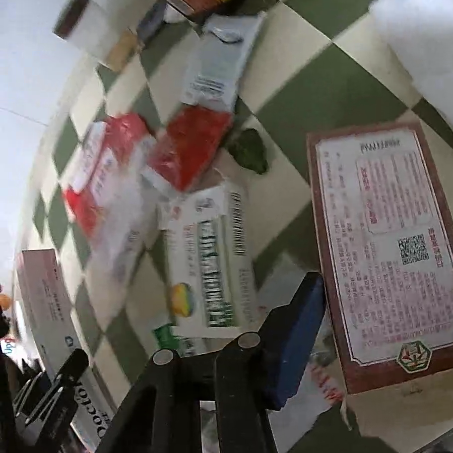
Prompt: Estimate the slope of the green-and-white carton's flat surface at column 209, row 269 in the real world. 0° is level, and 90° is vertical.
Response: 2°

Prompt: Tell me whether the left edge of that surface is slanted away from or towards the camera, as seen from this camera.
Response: Away from the camera

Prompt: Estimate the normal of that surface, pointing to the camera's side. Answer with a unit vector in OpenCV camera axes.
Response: x=-0.64, y=-0.09, z=-0.77

